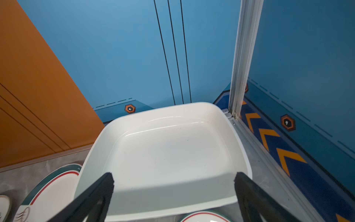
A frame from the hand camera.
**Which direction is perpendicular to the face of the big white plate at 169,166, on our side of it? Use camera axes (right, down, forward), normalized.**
[-0.15, -0.74, -0.66]

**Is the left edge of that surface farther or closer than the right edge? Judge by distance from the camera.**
farther

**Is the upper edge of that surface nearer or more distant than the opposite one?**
more distant

